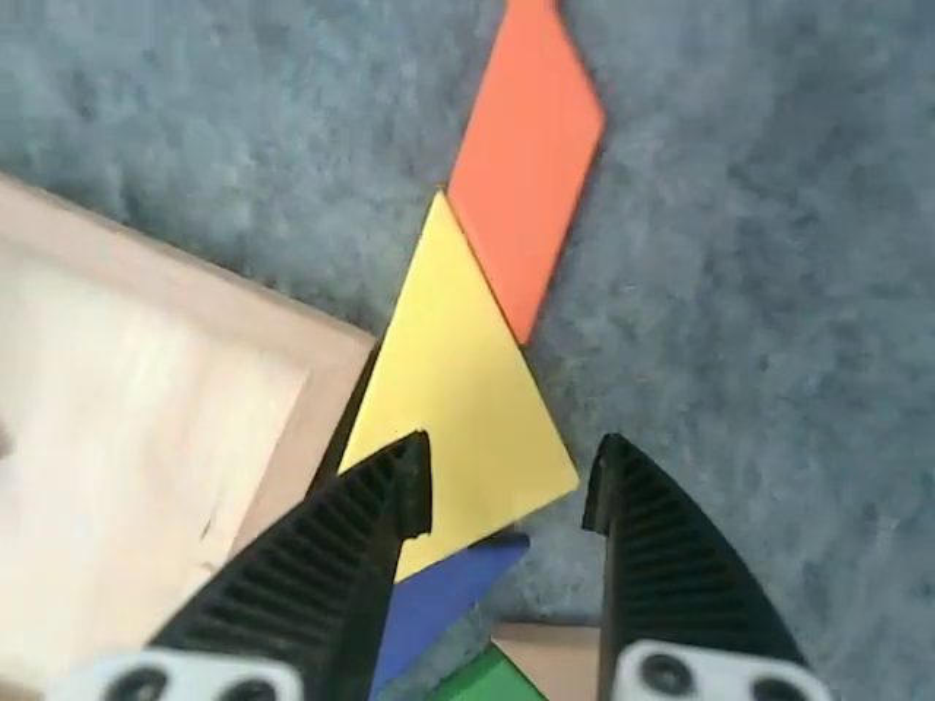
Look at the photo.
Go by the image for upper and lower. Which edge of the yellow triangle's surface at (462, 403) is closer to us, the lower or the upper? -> The upper edge
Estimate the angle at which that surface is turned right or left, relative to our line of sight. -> 1° right
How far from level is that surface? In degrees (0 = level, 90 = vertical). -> 3°
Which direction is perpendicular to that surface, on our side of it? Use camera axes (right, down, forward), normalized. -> (0.03, 0.19, -0.98)
